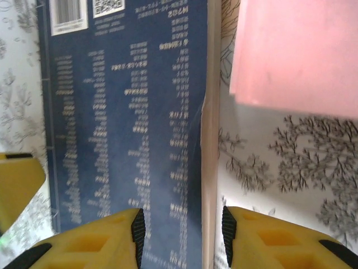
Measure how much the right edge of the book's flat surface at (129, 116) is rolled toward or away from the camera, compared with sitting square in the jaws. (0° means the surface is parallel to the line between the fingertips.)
Toward the camera by 27 degrees.

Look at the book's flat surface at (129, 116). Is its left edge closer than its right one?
No.

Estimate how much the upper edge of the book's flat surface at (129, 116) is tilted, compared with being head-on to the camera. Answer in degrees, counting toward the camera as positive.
3

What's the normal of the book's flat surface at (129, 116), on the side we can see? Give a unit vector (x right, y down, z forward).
[-0.46, 0.11, -0.88]

